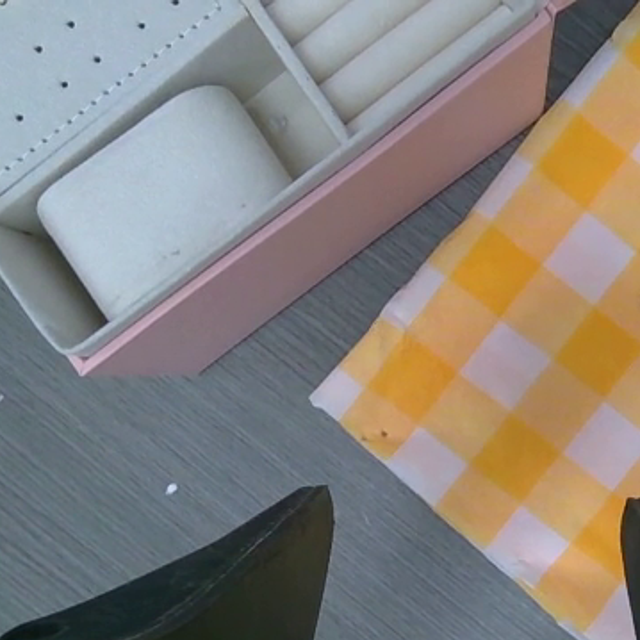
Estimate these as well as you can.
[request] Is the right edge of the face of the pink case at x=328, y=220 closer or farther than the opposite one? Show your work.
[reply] Normal (right, down, forward): x=0.57, y=0.80, z=-0.21
Result: farther
